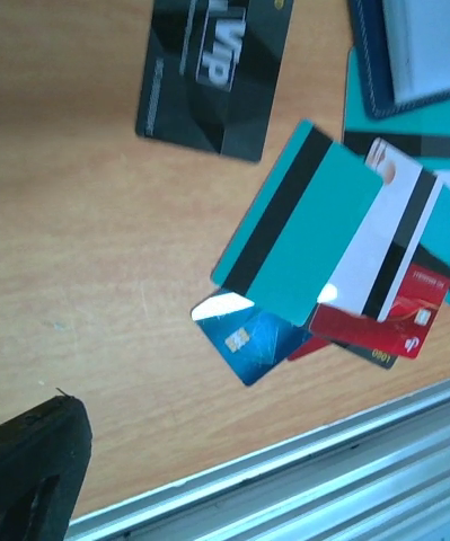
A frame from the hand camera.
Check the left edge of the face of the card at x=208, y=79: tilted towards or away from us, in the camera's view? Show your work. Normal (right, down, forward): x=0.30, y=0.28, z=-0.91
Result: towards
